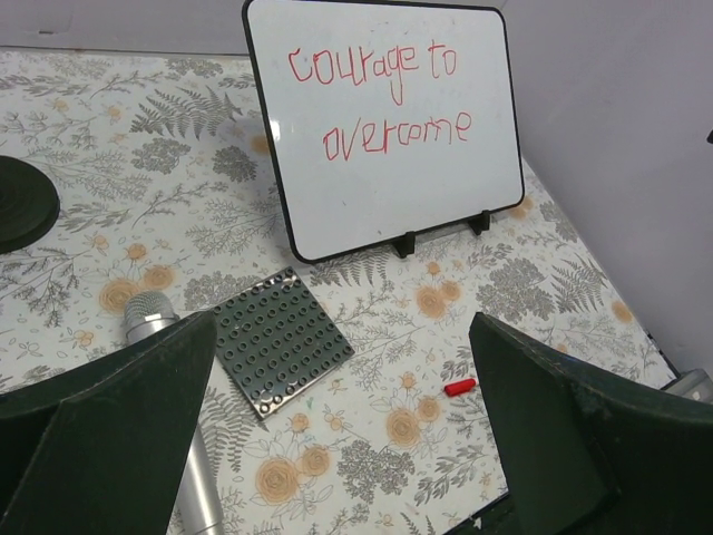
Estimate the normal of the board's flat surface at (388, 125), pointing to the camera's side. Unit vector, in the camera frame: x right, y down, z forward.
x=0.53, y=0.06, z=-0.84
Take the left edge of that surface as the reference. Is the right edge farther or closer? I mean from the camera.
farther
